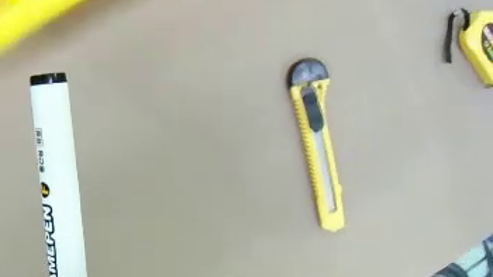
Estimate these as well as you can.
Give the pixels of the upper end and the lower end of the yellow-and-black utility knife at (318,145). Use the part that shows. (300,59) and (331,231)
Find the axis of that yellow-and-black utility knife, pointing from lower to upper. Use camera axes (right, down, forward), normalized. x=-0.21, y=-0.96, z=-0.17
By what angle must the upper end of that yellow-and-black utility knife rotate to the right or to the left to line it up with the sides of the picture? Turn it 10 degrees to the right
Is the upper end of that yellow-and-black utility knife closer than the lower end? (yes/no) Yes
